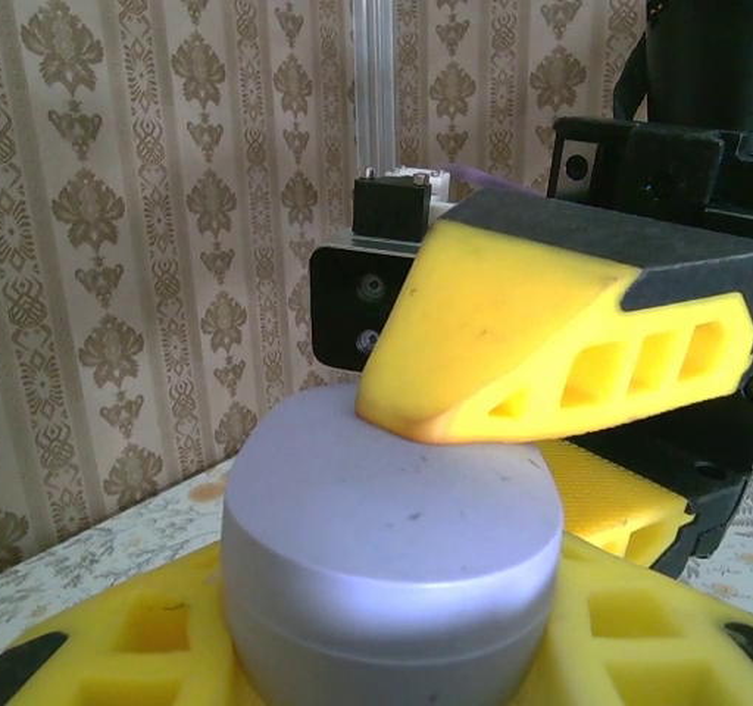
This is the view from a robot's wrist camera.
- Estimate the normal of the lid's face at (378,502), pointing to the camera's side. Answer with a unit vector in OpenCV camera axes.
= [0.08, -0.93, -0.36]
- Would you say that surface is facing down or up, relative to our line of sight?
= up
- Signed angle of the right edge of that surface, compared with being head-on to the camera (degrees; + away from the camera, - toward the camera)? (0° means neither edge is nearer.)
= 8
